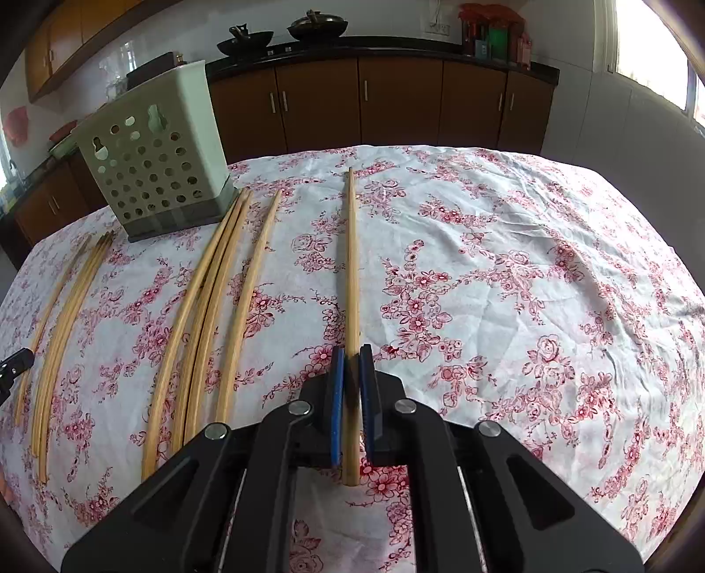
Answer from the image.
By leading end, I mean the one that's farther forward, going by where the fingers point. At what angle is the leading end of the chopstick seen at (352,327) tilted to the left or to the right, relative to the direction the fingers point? 0°
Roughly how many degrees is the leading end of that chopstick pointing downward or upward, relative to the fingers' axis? 34° up
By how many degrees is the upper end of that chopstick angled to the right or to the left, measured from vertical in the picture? 0°
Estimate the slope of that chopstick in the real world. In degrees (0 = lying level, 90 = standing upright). 0°
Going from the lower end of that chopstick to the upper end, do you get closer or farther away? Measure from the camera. farther away
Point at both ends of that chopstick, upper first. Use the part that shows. (351,167) and (353,485)
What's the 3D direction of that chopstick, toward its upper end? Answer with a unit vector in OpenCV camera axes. (0.00, -0.75, 0.66)
